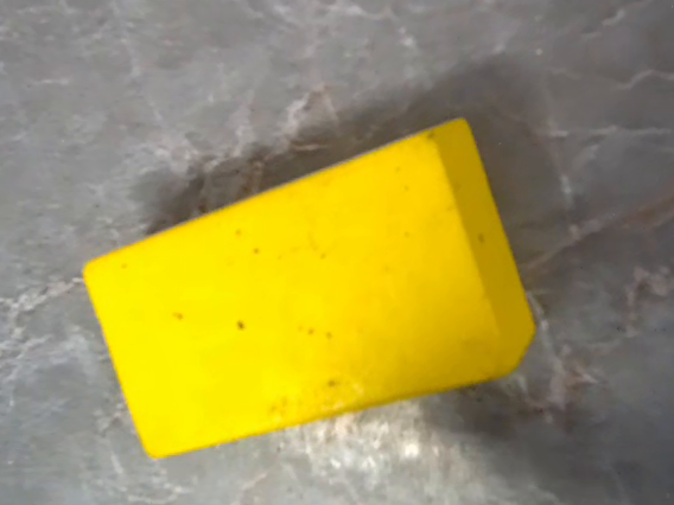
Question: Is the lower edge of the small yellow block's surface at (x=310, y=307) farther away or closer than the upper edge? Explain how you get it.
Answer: Normal (right, down, forward): (-0.43, 0.23, -0.87)
Result: Farther away

